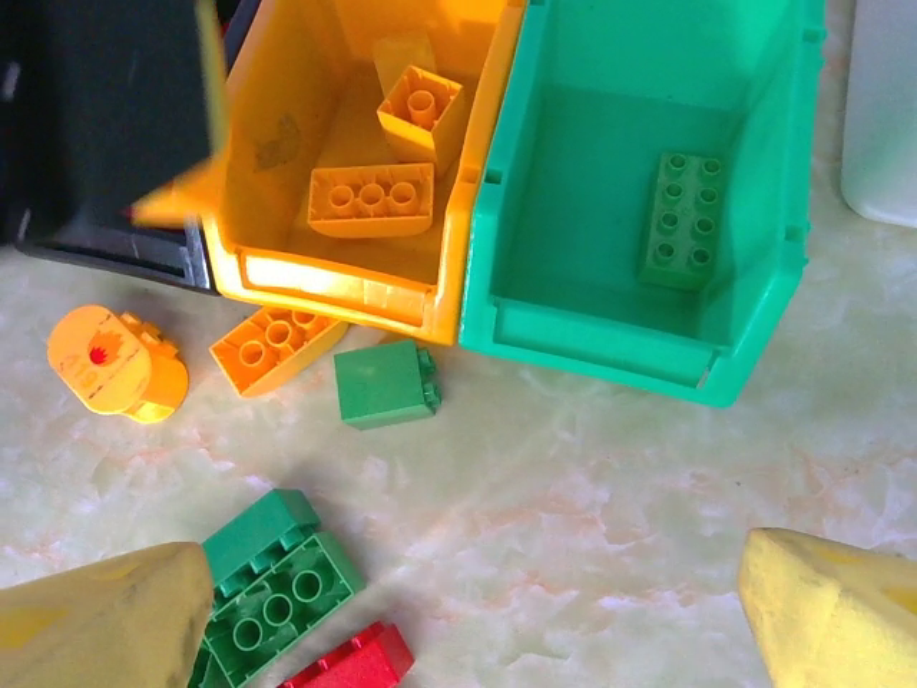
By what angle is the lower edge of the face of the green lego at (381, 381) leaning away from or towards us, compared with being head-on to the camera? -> towards us by 13°
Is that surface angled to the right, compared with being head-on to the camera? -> no
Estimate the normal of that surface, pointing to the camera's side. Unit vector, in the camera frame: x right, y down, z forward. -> x=-0.12, y=-0.28, z=-0.95
